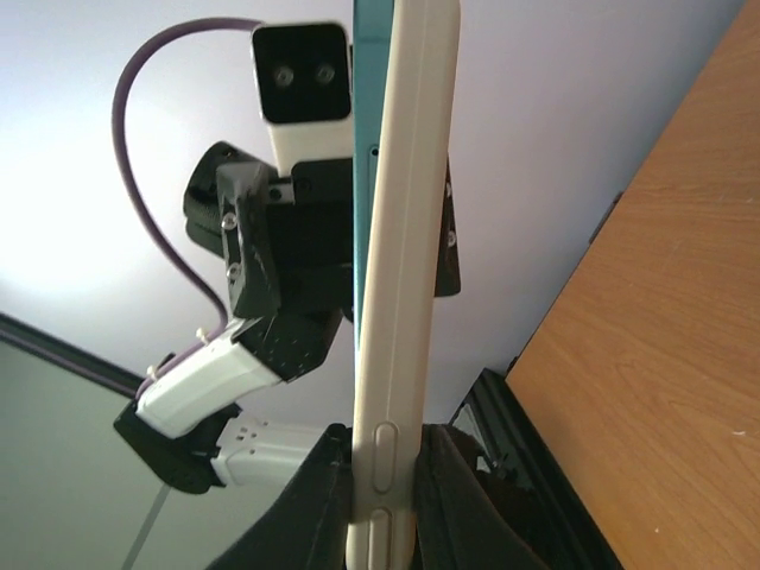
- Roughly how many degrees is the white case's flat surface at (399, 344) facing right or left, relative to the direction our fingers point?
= right by 7°
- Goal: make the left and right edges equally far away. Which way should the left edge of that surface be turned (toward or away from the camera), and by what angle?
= turn it away from the camera by 8°
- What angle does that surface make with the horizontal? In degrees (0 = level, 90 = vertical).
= 89°
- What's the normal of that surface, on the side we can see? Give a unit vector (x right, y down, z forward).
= [0.09, 0.03, -1.00]
